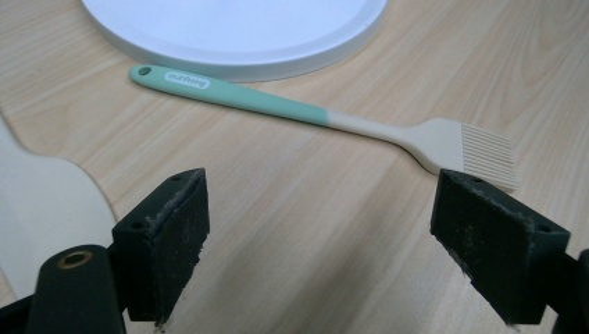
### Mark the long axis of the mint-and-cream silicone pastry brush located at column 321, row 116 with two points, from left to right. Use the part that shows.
column 129, row 71 and column 525, row 165

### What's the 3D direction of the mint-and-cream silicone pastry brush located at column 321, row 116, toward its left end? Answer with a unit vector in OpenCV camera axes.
(-0.97, -0.24, 0.06)

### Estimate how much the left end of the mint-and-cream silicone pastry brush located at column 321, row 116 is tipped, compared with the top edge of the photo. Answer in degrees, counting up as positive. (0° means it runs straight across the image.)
13

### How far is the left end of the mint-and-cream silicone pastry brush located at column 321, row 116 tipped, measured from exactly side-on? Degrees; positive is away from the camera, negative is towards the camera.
1

